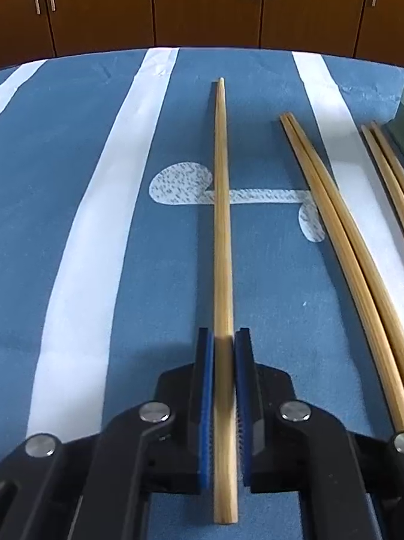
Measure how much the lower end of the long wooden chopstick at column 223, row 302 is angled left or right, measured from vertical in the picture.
1 degree right.
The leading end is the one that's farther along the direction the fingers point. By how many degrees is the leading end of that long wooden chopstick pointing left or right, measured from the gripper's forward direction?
1 degree left.
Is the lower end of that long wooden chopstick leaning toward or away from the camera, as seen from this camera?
Toward the camera.
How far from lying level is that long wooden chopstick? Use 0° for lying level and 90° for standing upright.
1 degree.
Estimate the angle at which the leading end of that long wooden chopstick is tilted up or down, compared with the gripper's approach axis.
35 degrees up.
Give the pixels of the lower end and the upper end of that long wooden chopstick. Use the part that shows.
column 227, row 524 and column 219, row 78
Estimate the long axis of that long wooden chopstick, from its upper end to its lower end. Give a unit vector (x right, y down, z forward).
(-0.02, 0.80, -0.60)
